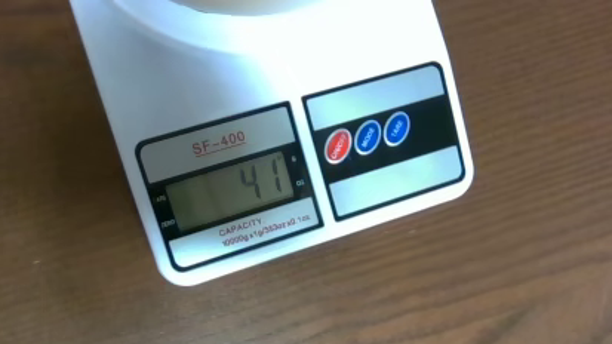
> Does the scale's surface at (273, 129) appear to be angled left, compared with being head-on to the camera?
no
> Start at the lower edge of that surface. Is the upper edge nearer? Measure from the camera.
no
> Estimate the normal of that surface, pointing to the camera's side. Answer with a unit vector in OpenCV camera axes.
x=0.30, y=-0.09, z=-0.95
